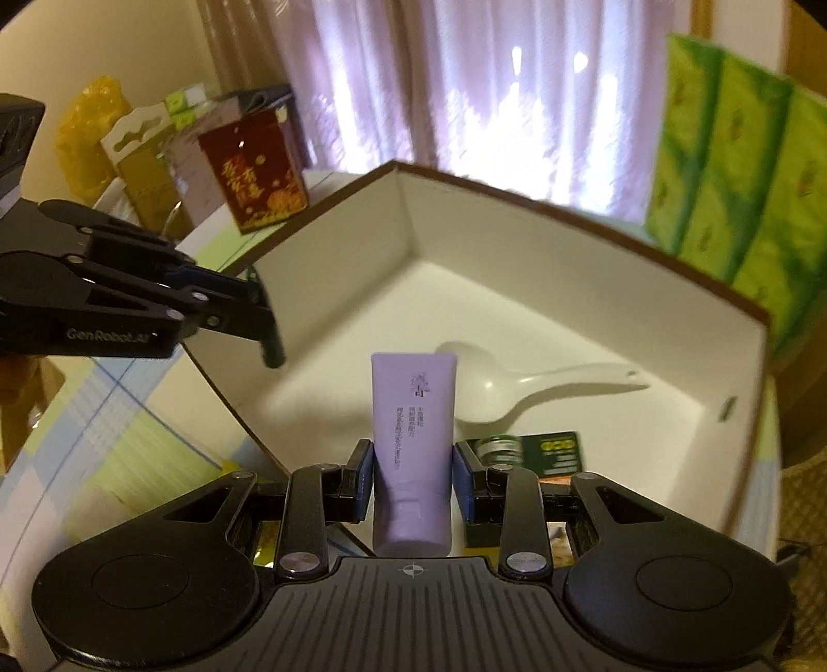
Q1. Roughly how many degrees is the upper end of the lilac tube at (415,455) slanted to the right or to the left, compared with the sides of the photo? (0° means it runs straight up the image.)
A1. 1 deg to the right

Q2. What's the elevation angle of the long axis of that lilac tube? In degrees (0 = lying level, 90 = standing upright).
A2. 22 deg

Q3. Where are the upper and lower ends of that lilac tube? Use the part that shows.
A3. (417,352) and (412,557)

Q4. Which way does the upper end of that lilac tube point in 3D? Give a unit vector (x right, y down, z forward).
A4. [0.02, -0.95, 0.30]

